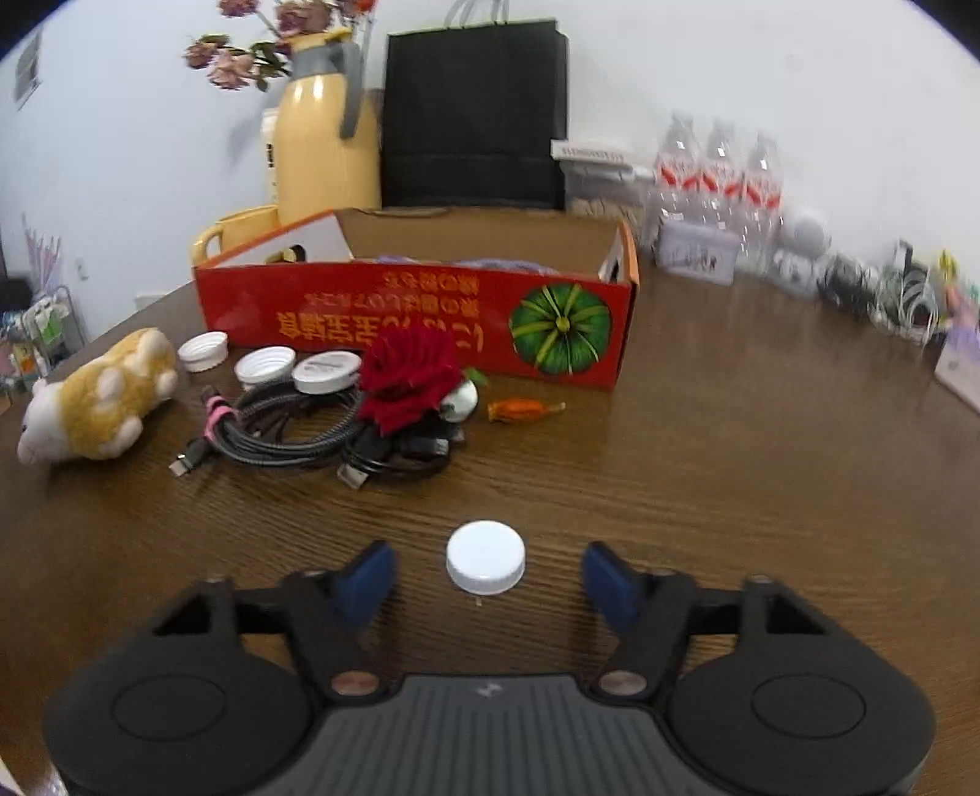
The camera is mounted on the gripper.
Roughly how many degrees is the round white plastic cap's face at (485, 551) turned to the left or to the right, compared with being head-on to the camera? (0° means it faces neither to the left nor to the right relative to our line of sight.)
2° right.
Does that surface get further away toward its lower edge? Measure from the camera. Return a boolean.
False
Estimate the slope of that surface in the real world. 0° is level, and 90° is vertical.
3°.
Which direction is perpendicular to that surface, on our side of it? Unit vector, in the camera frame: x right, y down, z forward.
(0.04, -0.81, -0.58)
